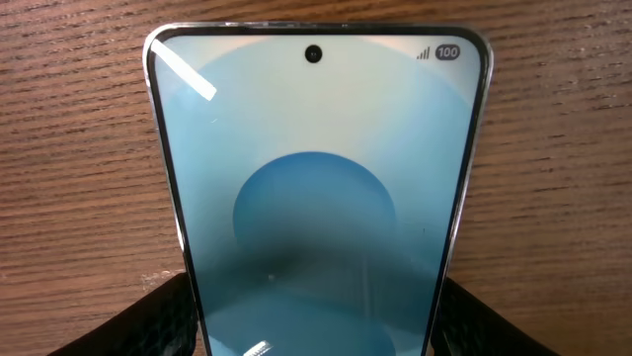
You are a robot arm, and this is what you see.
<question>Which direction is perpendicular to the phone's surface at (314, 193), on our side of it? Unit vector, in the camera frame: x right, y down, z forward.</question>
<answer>[-0.03, 0.38, -0.93]</answer>
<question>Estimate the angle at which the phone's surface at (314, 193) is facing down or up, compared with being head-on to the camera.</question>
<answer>Down by 25°</answer>
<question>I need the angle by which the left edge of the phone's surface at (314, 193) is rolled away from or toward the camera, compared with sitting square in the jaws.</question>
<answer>Away by 1°</answer>
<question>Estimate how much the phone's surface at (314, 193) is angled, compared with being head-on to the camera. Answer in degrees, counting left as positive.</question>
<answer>2</answer>
